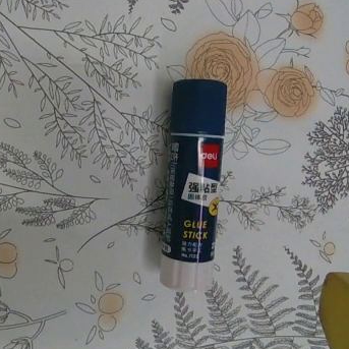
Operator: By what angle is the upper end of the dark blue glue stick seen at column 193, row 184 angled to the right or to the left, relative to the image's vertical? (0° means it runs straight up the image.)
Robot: to the right by 3°
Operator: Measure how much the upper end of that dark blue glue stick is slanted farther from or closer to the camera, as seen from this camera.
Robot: closer to the camera by 7°
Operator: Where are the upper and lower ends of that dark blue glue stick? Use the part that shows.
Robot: column 199, row 80 and column 187, row 291
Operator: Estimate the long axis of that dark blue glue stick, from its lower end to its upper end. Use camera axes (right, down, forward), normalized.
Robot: x=0.06, y=-0.99, z=-0.09
